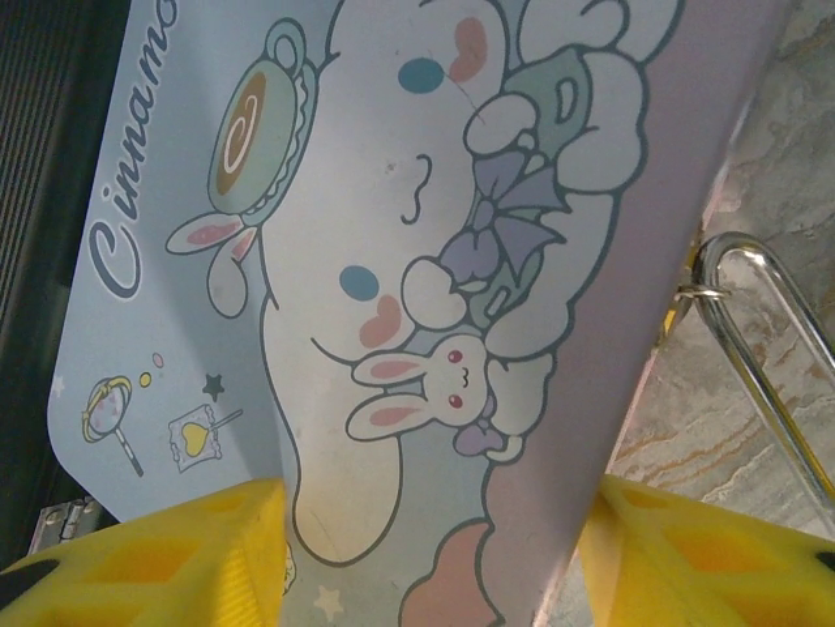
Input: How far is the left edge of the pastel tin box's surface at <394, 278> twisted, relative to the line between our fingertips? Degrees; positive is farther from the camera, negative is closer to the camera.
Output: 28
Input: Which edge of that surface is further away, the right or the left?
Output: The left edge
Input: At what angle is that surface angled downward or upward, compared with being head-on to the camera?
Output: Upward by 3 deg
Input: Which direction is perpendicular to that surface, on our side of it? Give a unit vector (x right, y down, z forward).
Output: [-0.49, 0.01, -0.87]
